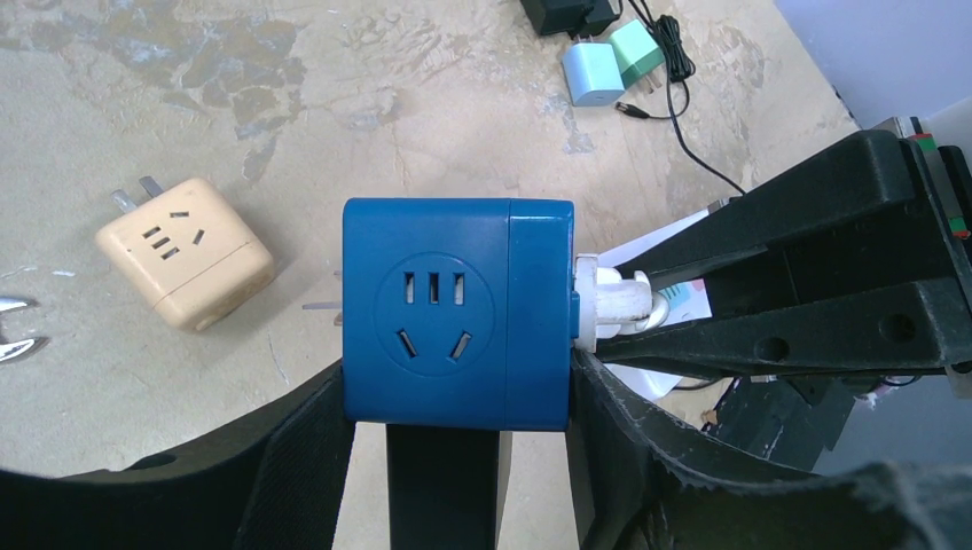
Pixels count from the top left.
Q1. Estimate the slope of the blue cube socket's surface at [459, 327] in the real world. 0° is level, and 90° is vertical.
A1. 31 degrees

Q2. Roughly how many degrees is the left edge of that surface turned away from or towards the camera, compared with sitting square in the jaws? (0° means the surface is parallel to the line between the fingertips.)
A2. Away from the camera by 6 degrees

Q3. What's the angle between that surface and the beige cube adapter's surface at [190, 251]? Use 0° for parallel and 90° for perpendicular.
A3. 31 degrees

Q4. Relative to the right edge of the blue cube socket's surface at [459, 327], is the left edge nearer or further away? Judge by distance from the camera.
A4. Further away

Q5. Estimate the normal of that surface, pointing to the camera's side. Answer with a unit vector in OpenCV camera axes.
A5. x=-0.11, y=0.02, z=-0.99

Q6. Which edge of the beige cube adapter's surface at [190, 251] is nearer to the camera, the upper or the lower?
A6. The lower edge

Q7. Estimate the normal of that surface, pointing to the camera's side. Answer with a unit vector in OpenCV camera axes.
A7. x=0.37, y=-0.18, z=-0.91

